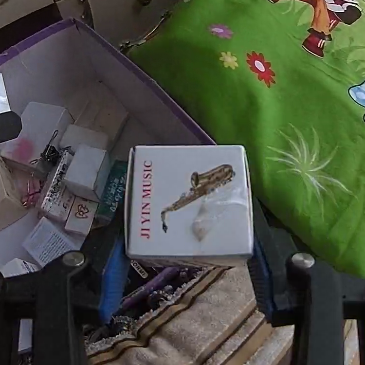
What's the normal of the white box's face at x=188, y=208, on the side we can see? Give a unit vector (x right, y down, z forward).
(-0.03, -0.37, -0.93)
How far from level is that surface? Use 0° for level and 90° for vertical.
3°.
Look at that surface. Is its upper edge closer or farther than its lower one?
Farther.
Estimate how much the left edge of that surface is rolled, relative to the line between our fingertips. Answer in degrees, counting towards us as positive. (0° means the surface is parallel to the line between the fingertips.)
-1
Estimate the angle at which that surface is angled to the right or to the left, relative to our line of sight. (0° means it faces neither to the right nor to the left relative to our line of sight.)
1° left.
